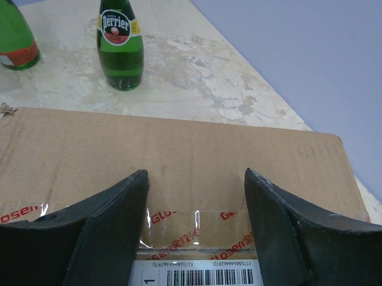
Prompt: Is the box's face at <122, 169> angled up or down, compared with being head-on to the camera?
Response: up

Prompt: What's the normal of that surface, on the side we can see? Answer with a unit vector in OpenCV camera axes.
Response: x=0.11, y=-0.48, z=-0.87

